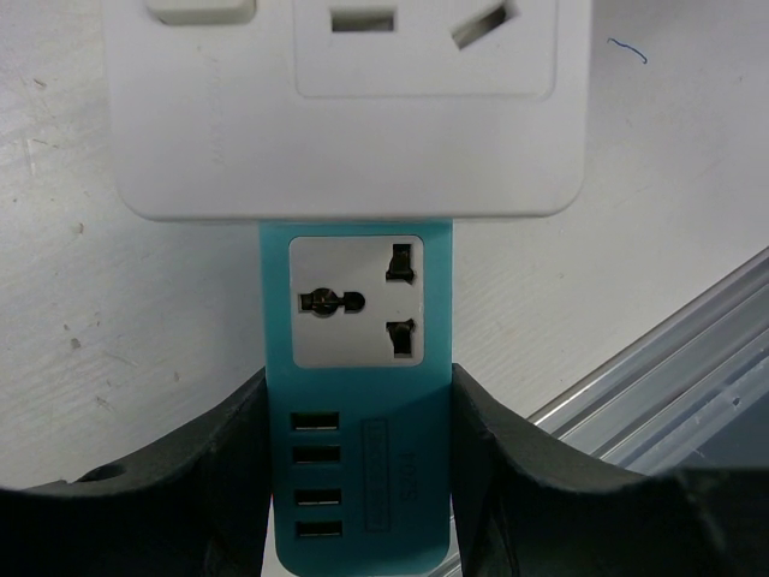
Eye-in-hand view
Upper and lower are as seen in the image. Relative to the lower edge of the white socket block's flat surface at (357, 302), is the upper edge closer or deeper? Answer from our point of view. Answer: Closer
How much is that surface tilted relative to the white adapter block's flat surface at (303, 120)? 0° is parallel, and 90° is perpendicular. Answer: 1 degree
